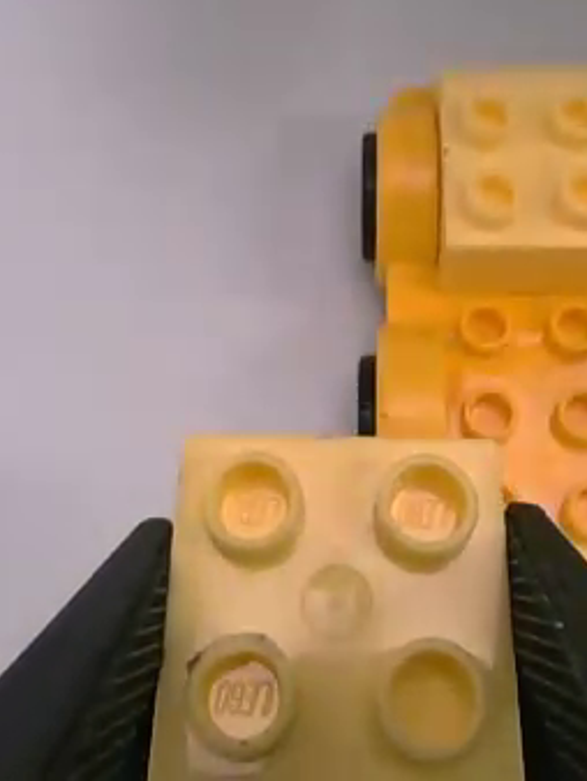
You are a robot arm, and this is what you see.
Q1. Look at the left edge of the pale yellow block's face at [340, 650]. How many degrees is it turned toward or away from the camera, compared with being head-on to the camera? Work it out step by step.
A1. Normal (right, down, forward): (-0.08, -0.39, -0.92)
Result: away from the camera by 2 degrees

